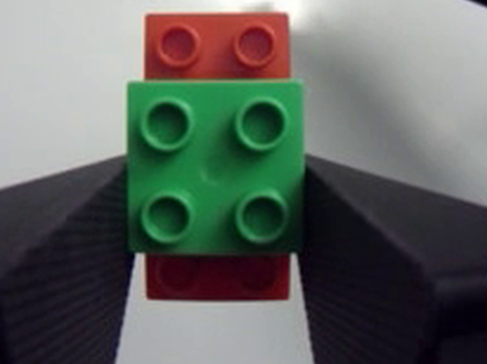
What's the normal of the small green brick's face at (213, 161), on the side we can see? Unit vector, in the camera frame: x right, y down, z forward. (0.01, -0.02, -1.00)
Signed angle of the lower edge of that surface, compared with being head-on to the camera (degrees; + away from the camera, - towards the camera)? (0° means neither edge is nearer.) -4
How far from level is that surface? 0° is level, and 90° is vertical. 18 degrees
